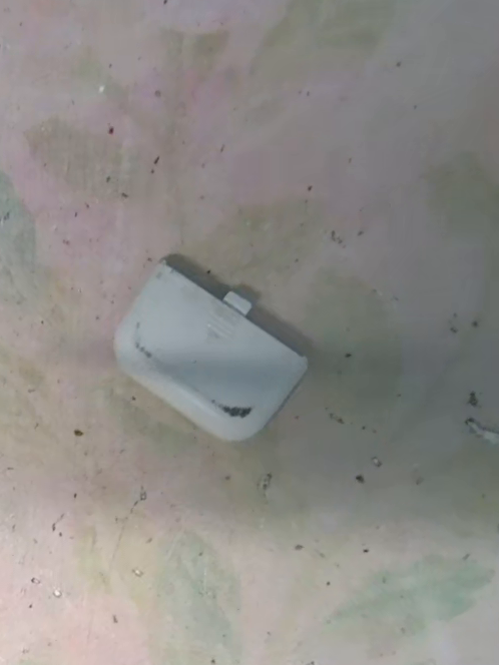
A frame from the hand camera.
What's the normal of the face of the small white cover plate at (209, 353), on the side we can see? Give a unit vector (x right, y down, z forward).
x=0.09, y=-0.21, z=-0.97
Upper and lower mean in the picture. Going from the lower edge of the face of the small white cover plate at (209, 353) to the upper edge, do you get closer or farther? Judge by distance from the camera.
Farther.
